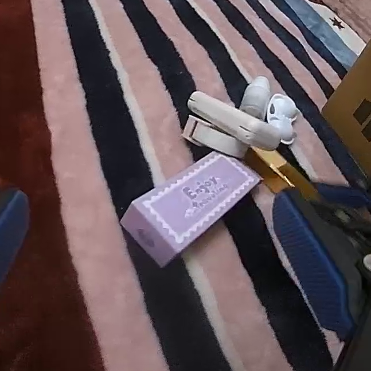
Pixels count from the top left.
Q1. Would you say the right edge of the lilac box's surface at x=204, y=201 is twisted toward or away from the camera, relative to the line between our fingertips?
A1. Away from the camera.

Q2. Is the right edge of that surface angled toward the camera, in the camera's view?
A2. No.

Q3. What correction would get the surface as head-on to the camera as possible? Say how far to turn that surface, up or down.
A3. Turn it 35° down.

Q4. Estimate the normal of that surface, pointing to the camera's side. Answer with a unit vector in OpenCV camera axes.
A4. (0.37, -0.55, -0.75)

